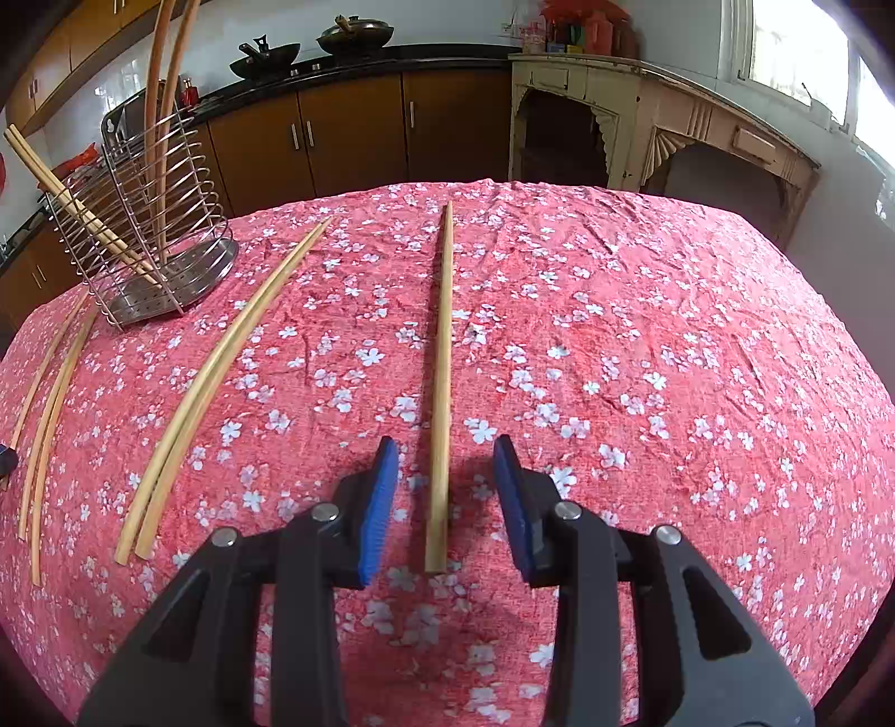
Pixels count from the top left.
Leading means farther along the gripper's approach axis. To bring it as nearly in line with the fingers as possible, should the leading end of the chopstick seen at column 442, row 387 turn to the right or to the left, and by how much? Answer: Turn it 1° left
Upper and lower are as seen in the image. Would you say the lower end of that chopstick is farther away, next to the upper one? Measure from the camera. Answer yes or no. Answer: No
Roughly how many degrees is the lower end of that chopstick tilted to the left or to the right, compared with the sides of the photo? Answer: 2° left
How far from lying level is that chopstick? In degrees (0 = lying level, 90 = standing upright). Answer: 0°
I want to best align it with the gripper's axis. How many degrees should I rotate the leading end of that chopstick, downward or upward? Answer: Turn it 35° down
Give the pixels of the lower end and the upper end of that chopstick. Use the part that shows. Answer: column 435, row 572 and column 449, row 201
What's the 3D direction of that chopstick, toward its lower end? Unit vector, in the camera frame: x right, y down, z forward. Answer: (-0.02, 0.77, -0.64)
